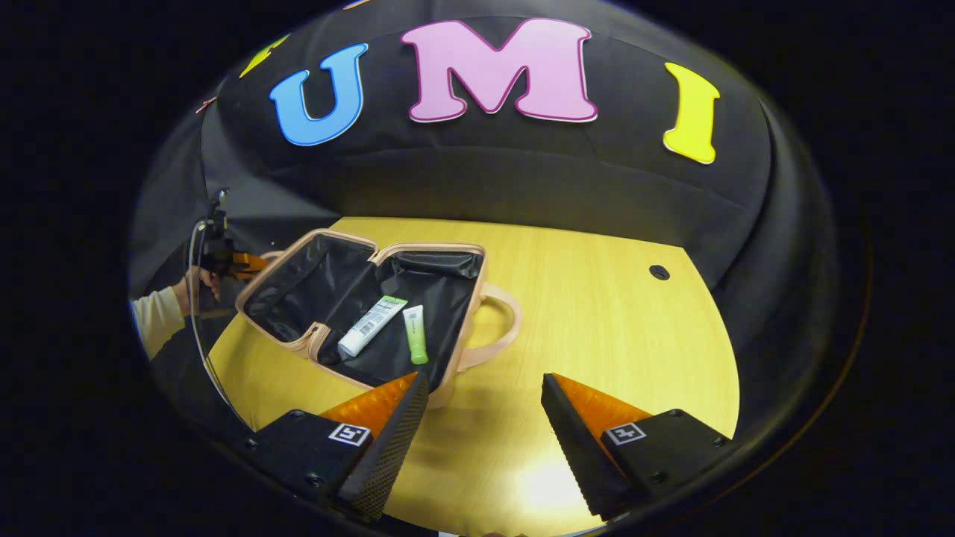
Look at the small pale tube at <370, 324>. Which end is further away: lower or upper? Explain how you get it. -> Ends: upper <400, 295>; lower <342, 353>
Axis, lower to upper (right, down, forward): x=0.33, y=-0.51, z=0.79
Result: upper
